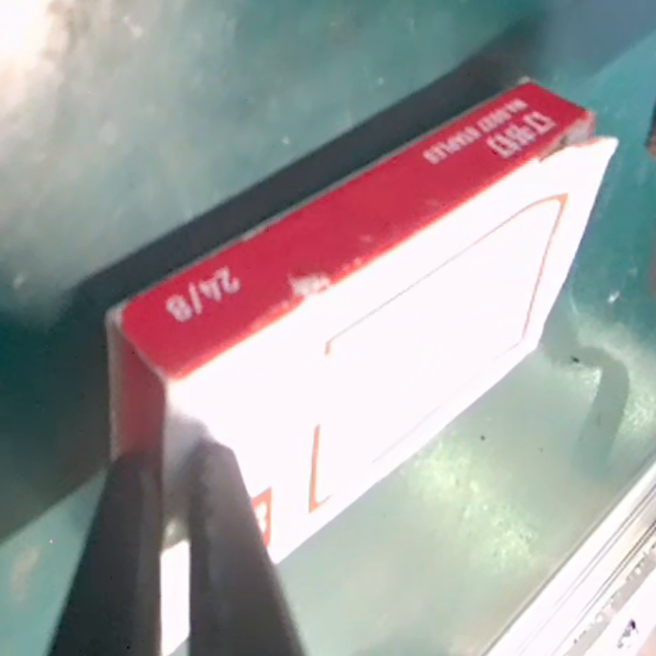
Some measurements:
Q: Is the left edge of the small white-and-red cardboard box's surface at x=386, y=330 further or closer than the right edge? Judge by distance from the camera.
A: Closer
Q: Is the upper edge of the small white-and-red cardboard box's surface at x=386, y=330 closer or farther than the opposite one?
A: Closer
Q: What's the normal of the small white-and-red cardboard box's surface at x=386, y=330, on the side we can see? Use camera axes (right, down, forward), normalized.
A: (0.69, 0.58, -0.44)
